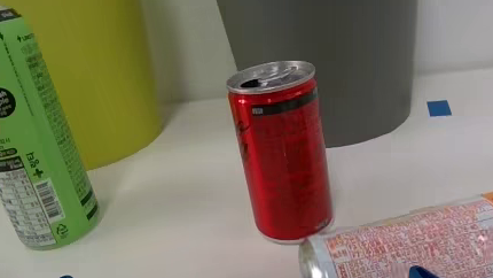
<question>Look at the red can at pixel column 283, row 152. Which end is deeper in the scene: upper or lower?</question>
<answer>Lower</answer>
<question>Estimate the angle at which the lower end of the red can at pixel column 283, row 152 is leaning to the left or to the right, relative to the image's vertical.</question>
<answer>9 degrees right</answer>
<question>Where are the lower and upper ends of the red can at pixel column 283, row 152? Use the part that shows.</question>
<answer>column 297, row 241 and column 269, row 62</answer>
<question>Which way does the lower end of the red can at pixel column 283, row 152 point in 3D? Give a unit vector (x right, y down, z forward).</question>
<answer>x=0.17, y=0.91, z=0.38</answer>
